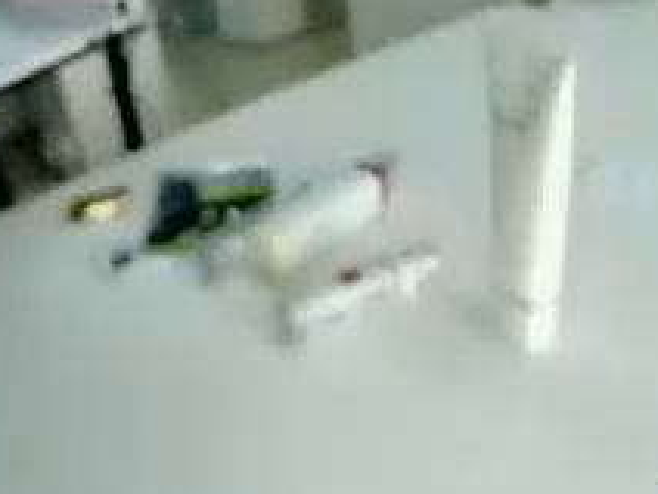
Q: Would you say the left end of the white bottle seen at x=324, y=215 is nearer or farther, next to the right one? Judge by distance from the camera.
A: Nearer.
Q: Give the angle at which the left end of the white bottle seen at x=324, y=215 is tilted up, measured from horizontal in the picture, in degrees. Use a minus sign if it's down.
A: -30
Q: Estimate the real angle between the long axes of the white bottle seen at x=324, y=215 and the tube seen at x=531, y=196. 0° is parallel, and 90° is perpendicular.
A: 89°.
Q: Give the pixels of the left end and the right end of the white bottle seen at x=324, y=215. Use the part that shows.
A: x=249, y=257 and x=400, y=172
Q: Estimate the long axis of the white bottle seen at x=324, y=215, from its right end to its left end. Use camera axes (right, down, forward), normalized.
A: [-0.70, 0.43, -0.58]
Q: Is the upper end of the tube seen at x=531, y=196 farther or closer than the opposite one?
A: Closer.
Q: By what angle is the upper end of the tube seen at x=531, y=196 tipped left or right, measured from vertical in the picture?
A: 1° right.
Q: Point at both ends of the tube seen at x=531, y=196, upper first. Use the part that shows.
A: x=529, y=40 and x=524, y=352
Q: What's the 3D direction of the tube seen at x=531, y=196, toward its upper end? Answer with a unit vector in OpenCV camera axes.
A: [-0.11, -0.87, -0.49]
